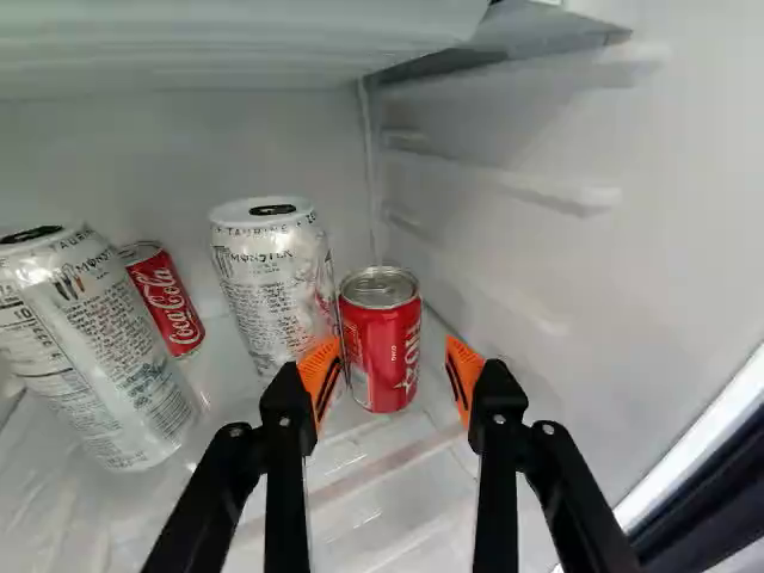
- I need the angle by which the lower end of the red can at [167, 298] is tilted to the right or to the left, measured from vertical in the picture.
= 27 degrees right
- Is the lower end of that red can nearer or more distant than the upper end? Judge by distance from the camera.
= more distant
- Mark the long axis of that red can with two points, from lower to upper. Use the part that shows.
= [193, 350] and [139, 242]
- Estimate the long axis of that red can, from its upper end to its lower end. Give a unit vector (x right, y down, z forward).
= x=0.06, y=0.88, z=0.47
